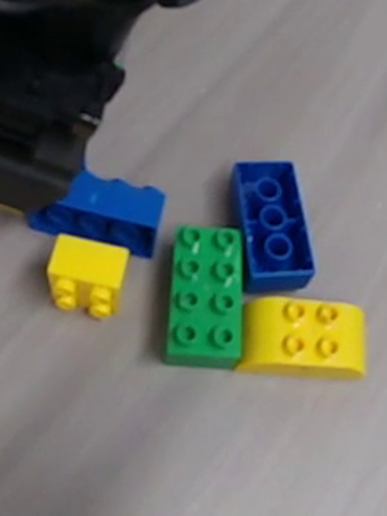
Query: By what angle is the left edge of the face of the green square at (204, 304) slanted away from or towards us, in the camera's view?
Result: 7° towards.
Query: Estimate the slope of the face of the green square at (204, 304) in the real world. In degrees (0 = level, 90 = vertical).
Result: 2°.
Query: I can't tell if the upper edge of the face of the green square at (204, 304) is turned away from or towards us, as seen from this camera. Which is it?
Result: Away.
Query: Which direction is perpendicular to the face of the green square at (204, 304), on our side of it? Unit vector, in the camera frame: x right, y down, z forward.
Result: [0.09, -0.45, -0.89]
